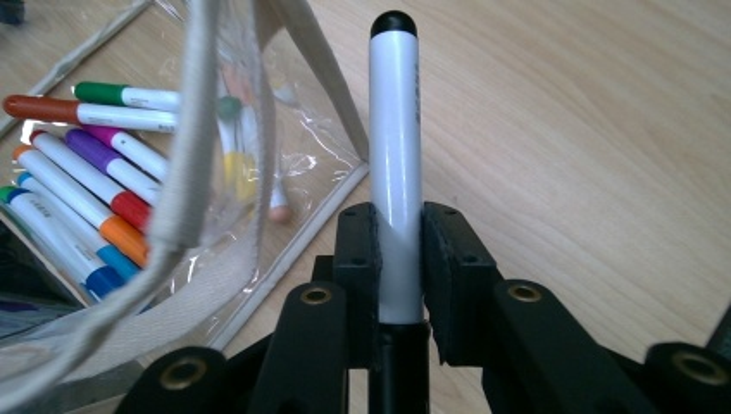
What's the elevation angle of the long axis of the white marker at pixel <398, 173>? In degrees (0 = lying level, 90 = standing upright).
5 deg.
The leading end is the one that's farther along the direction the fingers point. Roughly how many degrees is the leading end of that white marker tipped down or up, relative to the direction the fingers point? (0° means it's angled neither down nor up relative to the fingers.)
Up by 63 deg.
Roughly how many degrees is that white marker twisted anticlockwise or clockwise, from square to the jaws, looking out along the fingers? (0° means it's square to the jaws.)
0 deg.
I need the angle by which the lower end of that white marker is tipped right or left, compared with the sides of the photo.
Right by 1 deg.
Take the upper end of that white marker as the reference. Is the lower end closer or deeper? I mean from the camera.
Closer.
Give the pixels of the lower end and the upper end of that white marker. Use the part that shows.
<399, 323> and <396, 12>
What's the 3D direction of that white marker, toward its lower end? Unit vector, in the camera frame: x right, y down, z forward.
x=0.00, y=0.99, z=-0.15
